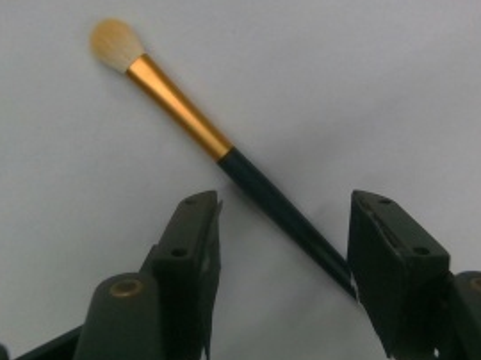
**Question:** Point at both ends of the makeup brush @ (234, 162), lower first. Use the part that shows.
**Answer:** (360, 290) and (97, 25)

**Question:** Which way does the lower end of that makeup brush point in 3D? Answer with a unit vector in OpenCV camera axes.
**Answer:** [0.70, 0.70, 0.15]

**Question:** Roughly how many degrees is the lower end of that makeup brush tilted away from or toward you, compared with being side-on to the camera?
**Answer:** 8° away.

